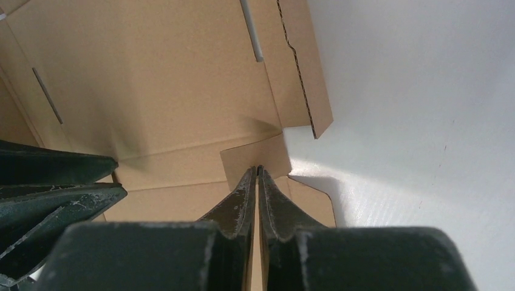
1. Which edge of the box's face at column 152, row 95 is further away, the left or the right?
Left.
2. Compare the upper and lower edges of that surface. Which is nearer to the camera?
Upper.
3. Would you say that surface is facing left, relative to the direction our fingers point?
Yes.
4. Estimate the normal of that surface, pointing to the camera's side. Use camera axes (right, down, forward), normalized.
x=-0.37, y=0.34, z=-0.87
